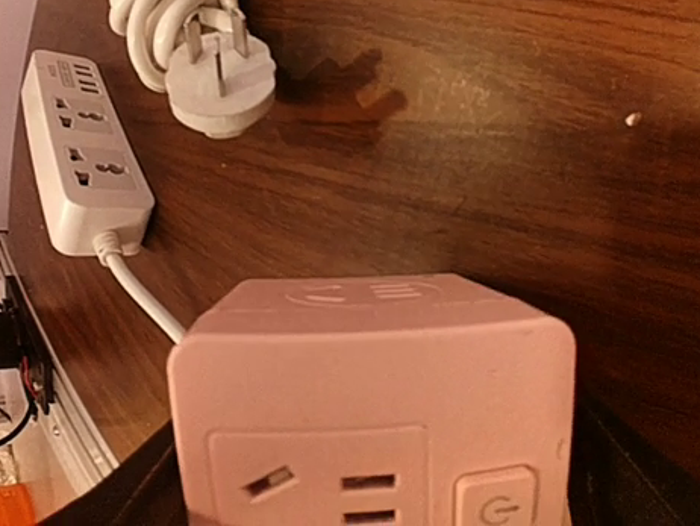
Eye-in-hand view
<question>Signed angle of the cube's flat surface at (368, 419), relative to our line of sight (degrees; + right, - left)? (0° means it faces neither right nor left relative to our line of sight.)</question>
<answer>3</answer>
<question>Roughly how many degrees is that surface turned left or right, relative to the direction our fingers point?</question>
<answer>6 deg right</answer>
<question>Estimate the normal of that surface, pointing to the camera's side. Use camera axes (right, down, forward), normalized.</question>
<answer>(0.01, 0.05, -1.00)</answer>
